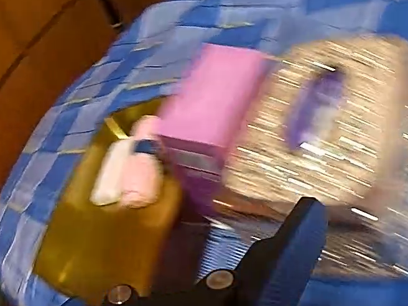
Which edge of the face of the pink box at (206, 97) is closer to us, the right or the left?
The right edge
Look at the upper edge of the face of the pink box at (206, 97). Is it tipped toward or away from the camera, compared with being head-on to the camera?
Away from the camera
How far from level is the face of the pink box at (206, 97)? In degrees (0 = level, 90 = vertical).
19°
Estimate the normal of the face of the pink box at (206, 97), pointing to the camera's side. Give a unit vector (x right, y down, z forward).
[-0.29, -0.60, -0.74]
